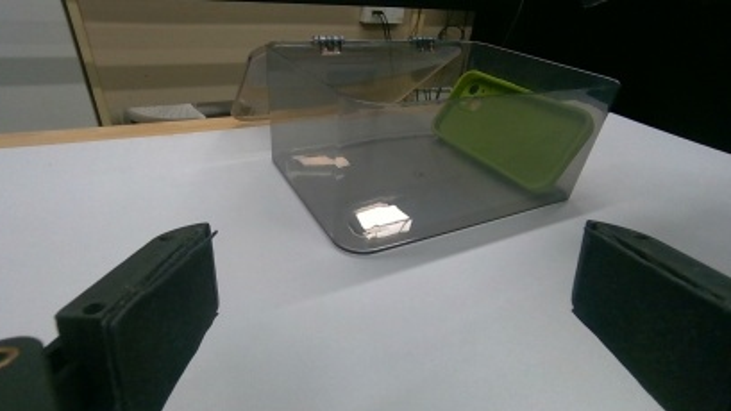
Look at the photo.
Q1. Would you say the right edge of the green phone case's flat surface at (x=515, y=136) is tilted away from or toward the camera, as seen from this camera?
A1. away from the camera

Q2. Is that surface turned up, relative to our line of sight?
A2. no

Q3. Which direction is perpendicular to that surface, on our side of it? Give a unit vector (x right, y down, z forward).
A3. (0.48, 0.50, -0.72)

